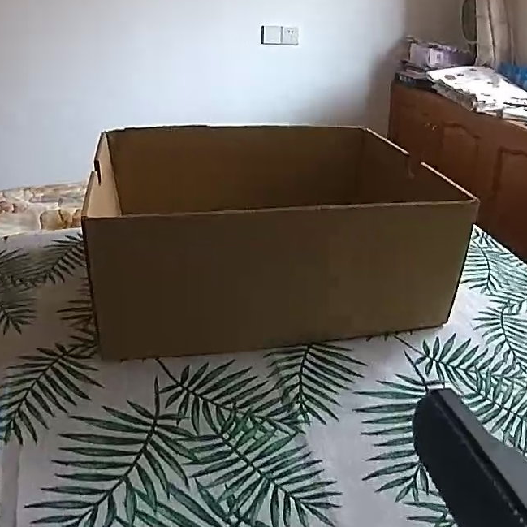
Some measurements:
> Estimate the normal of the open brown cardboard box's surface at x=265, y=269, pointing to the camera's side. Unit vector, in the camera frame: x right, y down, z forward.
[0.24, 0.51, -0.82]
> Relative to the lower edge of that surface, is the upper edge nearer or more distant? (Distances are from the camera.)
Nearer
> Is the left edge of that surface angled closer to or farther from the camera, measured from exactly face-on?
Closer
